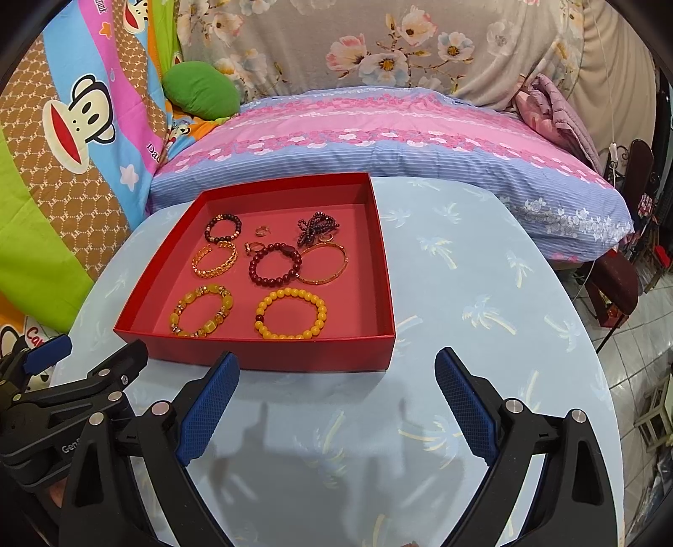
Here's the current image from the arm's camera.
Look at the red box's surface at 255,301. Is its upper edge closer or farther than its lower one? Farther.
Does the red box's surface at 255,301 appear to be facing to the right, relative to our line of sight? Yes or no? No.
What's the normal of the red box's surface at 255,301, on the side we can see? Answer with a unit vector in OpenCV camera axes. [-0.07, -0.70, -0.71]
